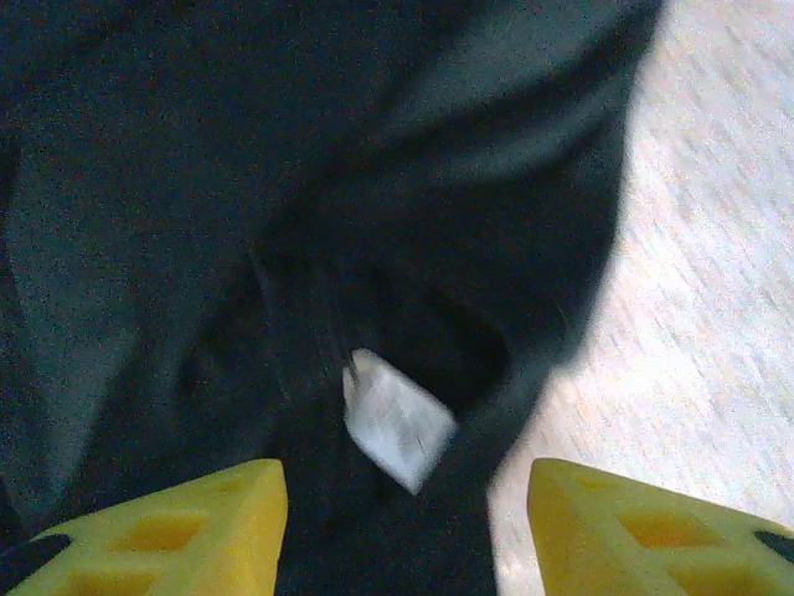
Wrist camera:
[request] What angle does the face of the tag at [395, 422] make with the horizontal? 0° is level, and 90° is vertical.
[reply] 4 degrees
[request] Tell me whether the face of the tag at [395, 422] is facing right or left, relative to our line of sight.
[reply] left
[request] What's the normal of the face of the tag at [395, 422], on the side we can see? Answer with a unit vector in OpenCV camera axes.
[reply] x=-0.20, y=0.02, z=-0.98
